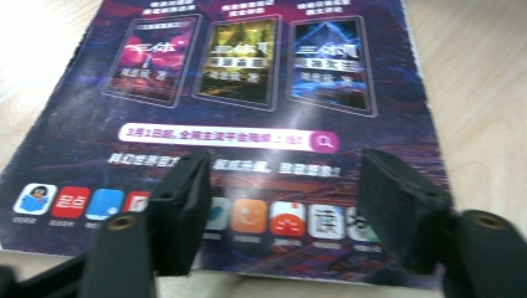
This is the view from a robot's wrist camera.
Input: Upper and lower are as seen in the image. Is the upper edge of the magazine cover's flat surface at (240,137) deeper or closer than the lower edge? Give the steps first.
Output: Normal (right, down, forward): [-0.05, -0.44, -0.89]
Result: deeper
